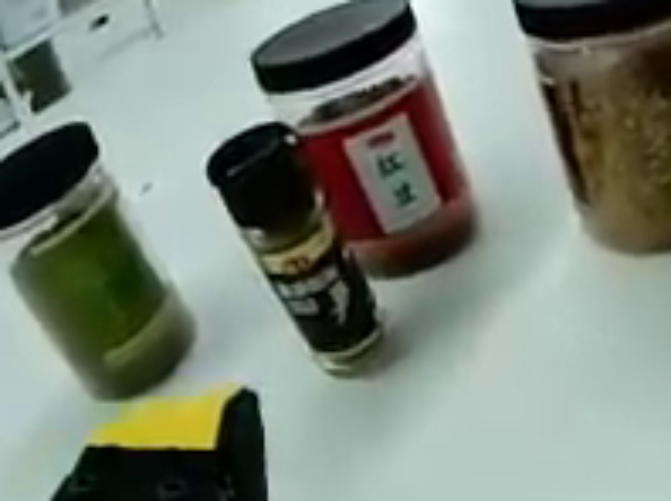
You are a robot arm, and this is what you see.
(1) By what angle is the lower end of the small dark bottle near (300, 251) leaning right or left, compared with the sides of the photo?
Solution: 29° right
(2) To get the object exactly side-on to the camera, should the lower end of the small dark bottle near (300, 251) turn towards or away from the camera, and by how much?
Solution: turn it 27° towards the camera
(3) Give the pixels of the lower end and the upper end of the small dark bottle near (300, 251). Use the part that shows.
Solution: (367, 365) and (240, 134)
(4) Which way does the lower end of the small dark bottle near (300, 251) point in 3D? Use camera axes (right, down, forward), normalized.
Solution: (0.41, 0.79, 0.46)
